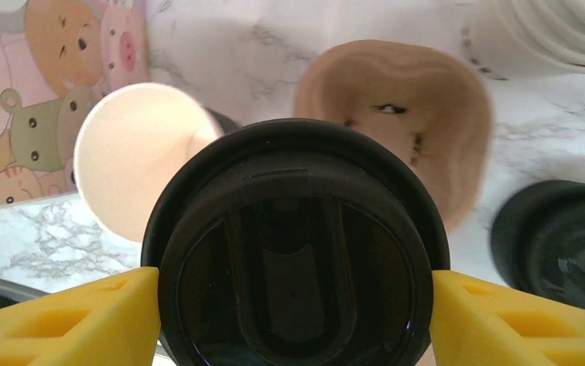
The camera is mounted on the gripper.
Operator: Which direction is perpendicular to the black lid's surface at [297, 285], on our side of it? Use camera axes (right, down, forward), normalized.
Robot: x=-0.01, y=0.21, z=-0.98
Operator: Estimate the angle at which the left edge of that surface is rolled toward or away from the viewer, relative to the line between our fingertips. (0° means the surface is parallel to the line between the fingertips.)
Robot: 0°
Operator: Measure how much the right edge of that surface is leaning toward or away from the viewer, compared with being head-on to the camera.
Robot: 0°
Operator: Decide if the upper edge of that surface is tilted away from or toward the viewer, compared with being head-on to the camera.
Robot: Toward
